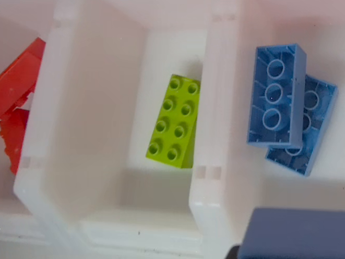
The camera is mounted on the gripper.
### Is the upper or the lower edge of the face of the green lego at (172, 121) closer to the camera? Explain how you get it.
Normal (right, down, forward): (-0.51, -0.11, -0.85)
Result: Lower

